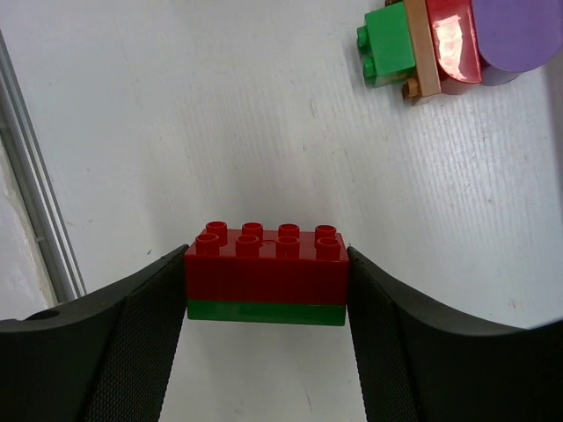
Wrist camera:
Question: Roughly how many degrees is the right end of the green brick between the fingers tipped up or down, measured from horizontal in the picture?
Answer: 3° down.

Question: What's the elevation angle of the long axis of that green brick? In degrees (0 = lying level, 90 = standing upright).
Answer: 10°.

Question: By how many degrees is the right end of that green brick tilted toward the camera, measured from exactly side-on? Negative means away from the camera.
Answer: 4

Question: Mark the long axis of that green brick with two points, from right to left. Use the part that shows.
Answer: (345, 316) and (186, 309)

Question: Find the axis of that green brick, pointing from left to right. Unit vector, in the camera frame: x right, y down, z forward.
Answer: x=1.00, y=0.03, z=-0.04

